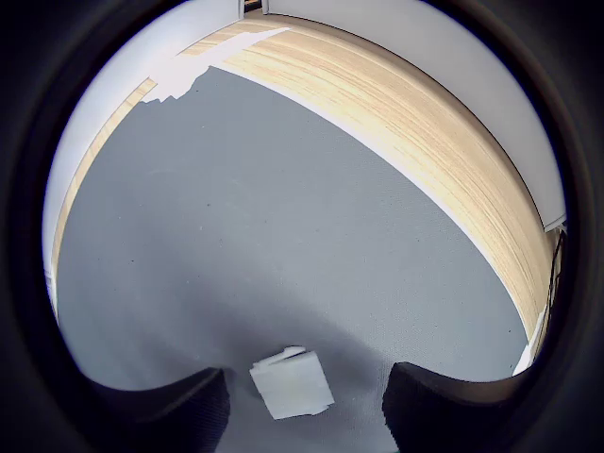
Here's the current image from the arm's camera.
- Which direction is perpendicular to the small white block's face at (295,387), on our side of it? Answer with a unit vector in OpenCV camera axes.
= (0.02, -0.24, -0.97)
